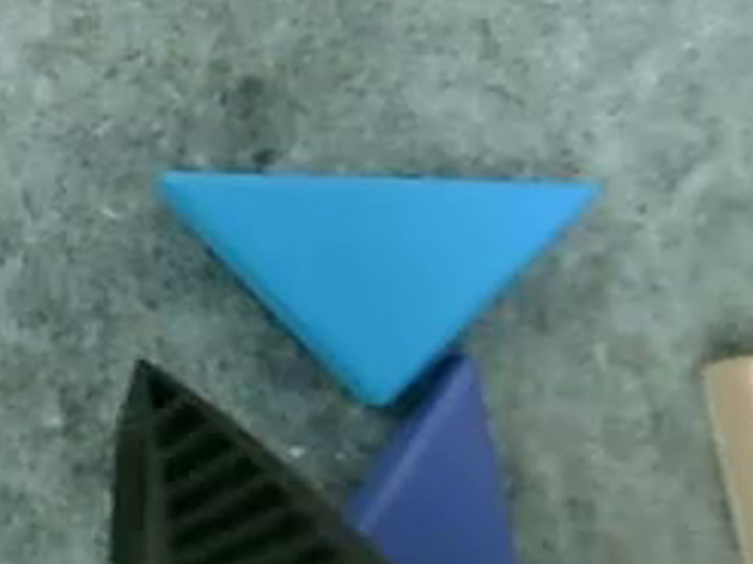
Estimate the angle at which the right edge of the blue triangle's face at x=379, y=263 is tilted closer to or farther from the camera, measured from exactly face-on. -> 16 degrees farther
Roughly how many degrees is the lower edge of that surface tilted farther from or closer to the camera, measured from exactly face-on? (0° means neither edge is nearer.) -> 8 degrees closer
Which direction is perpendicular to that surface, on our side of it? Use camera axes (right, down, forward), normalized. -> (0.27, -0.12, -0.96)
